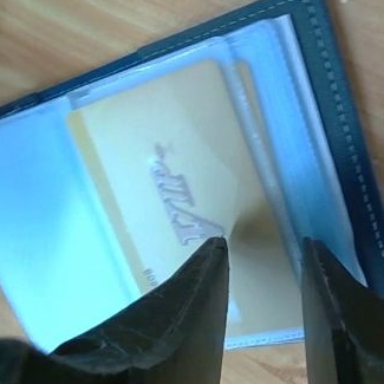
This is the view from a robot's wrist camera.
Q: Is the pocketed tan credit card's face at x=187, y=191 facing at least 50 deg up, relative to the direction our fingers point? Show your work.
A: Normal (right, down, forward): [-0.40, 0.31, -0.86]
Fingers: [0.09, -0.77, 0.63]
Result: no
